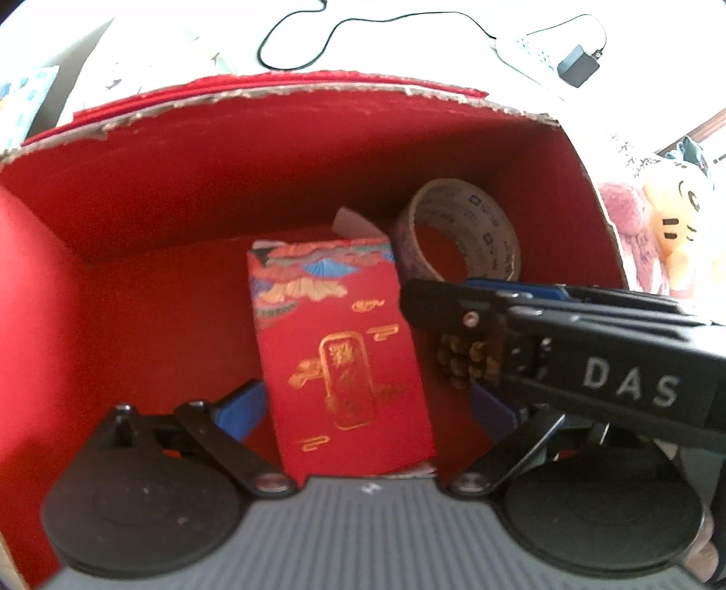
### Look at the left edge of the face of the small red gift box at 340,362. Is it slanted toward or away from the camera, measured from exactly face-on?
toward the camera

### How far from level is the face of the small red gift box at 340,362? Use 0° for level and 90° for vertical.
1°

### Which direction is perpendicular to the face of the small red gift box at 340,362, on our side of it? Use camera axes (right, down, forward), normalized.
x=0.27, y=-0.27, z=-0.92

